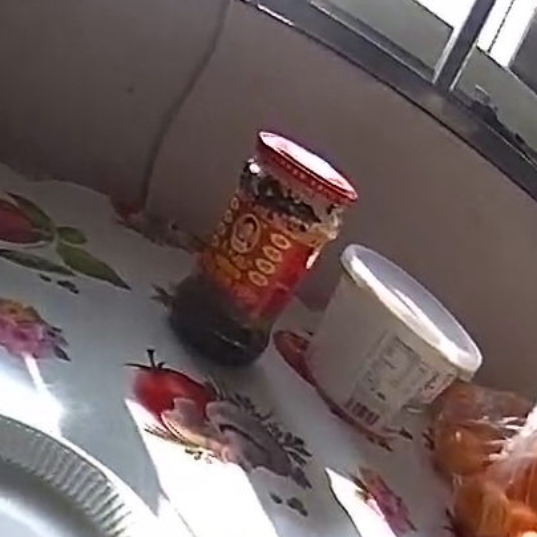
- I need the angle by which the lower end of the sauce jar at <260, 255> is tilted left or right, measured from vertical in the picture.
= left by 30 degrees
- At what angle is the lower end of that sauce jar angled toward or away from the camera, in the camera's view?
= away by 16 degrees
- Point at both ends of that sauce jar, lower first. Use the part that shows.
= <199, 354> and <316, 155>
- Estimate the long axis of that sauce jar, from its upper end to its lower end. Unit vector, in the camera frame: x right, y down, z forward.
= x=-0.53, y=0.81, z=0.27
